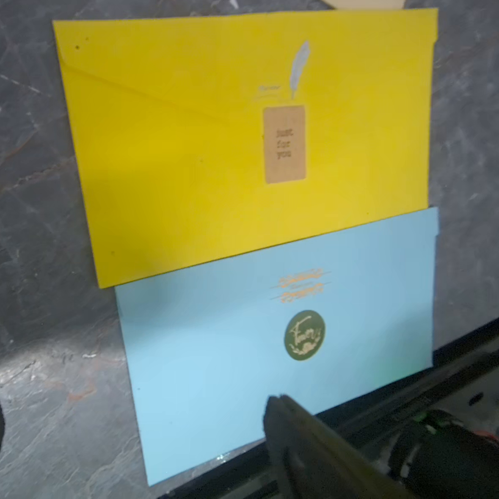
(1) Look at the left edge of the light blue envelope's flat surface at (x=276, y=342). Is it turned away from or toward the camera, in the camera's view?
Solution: Toward
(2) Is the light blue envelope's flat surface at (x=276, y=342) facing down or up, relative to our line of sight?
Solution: Down
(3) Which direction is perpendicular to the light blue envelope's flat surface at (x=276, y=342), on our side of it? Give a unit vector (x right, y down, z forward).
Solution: [0.60, 0.14, -0.79]
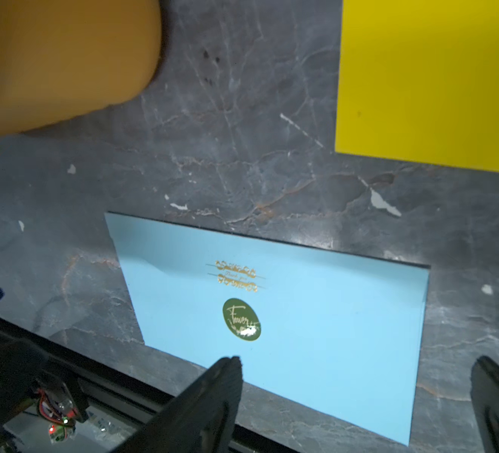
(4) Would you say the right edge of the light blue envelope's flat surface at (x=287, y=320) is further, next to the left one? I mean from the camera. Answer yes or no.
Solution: No
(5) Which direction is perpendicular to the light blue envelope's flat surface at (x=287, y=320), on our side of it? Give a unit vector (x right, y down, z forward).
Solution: [-0.64, 0.32, -0.69]
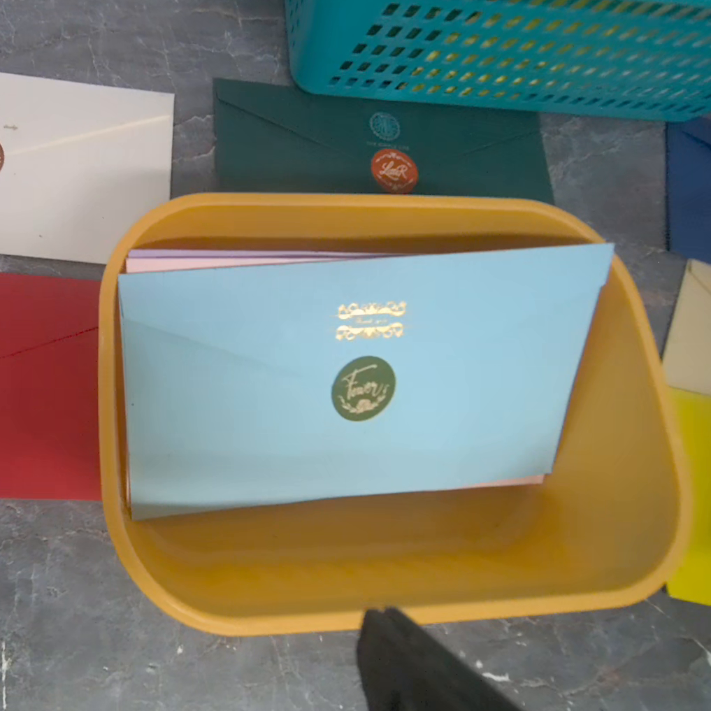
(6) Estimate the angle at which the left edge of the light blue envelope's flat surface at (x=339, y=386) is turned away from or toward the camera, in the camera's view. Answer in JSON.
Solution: {"direction": "toward", "degrees": 29}
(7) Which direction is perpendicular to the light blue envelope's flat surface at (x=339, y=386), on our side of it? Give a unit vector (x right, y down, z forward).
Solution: [0.48, 0.31, -0.82]
